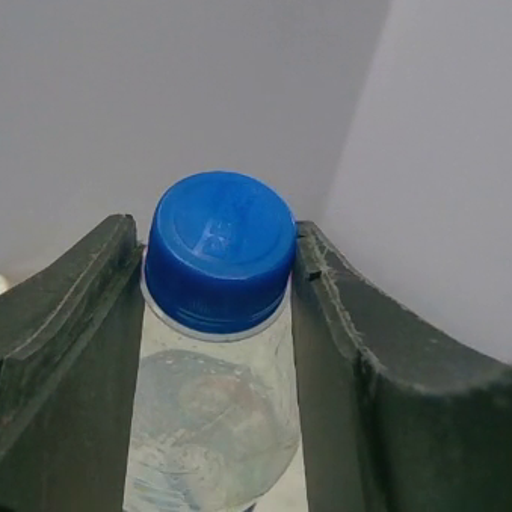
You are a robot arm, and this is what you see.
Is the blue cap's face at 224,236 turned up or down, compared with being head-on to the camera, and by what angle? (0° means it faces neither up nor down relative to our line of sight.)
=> 40° up
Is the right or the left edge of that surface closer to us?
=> the left edge
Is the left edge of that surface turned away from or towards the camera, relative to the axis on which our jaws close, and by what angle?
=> 7° towards the camera
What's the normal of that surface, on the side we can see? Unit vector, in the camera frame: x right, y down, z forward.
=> x=0.14, y=-0.62, z=-0.77
